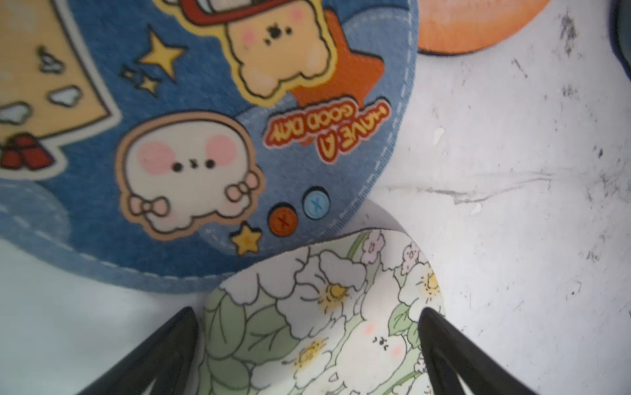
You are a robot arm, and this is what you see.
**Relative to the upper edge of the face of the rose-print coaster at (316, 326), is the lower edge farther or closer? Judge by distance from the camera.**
Farther.

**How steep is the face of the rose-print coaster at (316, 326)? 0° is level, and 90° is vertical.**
2°.

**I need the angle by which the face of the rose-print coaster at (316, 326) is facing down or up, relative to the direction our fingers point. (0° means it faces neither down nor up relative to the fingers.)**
17° up.

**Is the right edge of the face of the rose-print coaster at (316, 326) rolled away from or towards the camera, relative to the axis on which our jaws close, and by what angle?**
20° away from the camera.

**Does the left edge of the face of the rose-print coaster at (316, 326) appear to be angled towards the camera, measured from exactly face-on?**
Yes.

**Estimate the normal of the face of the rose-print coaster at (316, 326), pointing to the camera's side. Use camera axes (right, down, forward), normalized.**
[0.36, 0.16, -0.92]

